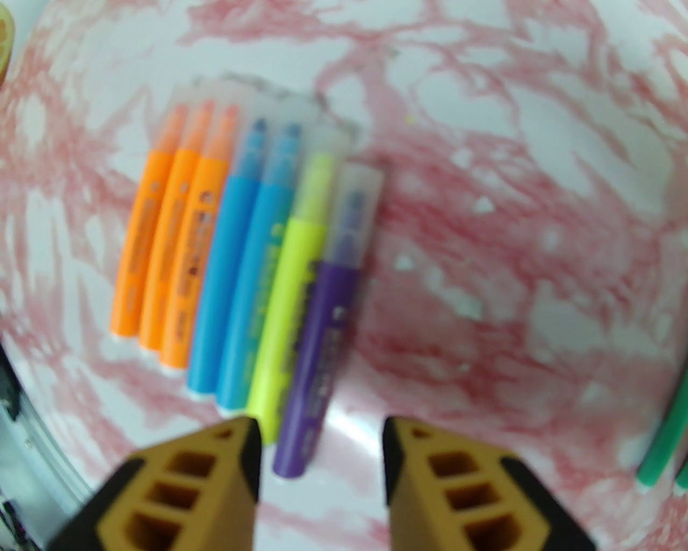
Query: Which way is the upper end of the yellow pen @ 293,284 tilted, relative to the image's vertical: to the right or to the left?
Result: to the right
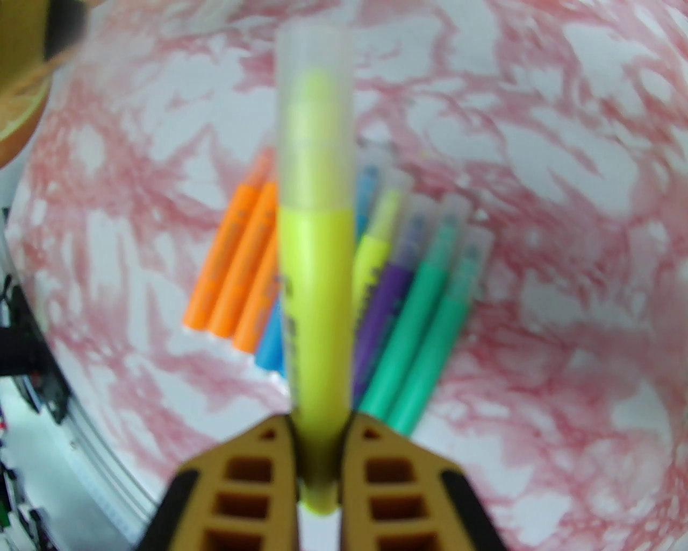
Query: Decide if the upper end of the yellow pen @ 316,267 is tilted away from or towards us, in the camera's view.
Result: towards us
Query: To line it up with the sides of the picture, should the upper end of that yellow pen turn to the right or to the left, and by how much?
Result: turn it 1 degree to the right
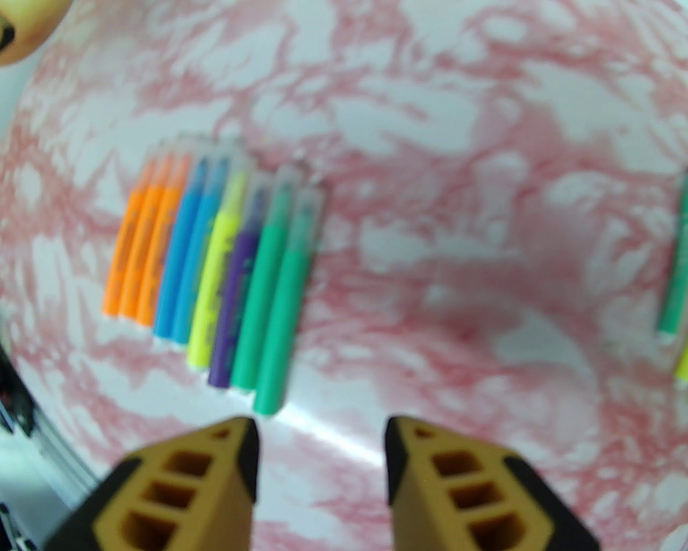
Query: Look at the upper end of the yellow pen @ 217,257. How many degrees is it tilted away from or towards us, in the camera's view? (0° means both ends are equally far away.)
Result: 1 degree away from us
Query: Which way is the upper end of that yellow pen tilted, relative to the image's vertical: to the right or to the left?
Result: to the right
